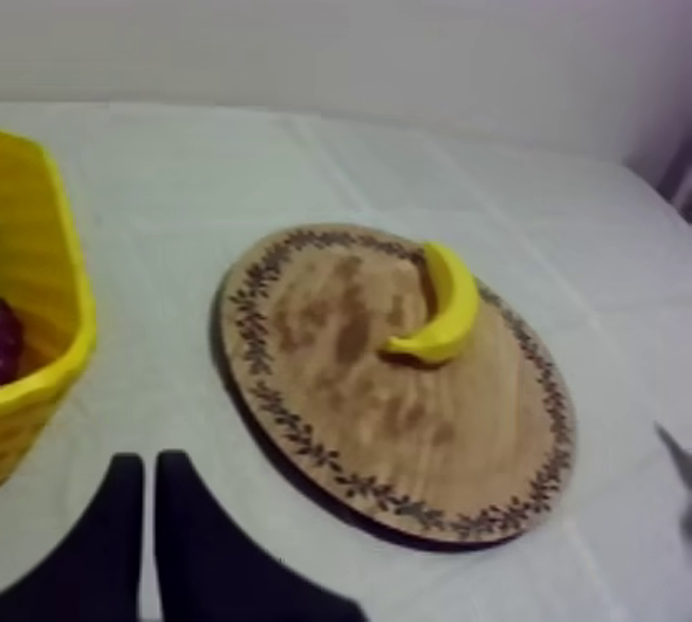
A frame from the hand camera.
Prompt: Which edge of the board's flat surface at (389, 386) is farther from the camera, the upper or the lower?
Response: Upper

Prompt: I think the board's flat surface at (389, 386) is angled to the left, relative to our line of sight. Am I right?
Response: No

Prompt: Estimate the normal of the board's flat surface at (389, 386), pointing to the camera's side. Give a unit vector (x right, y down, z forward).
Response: (0.36, -0.71, -0.60)

